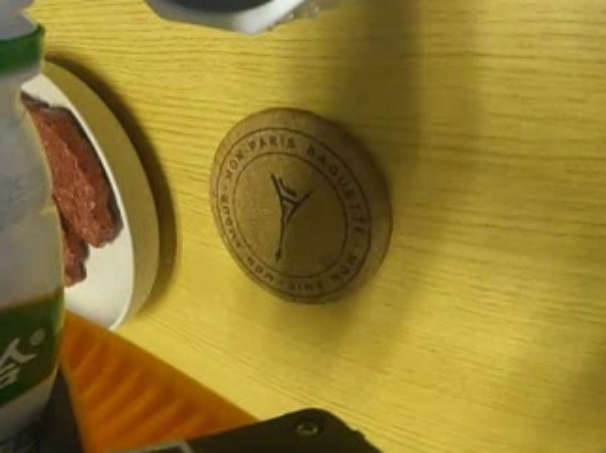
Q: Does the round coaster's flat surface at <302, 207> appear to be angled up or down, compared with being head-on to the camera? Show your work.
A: Normal (right, down, forward): [-0.58, 0.44, -0.68]
Result: down
